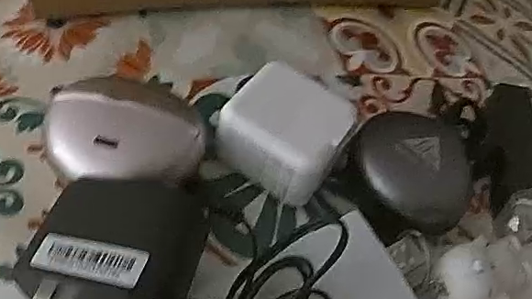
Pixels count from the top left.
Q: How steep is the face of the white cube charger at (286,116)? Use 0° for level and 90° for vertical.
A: 0 degrees
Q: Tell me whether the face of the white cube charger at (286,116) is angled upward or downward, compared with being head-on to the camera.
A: up
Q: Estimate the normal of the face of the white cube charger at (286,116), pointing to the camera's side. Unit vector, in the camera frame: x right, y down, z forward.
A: (0.18, -0.61, -0.77)
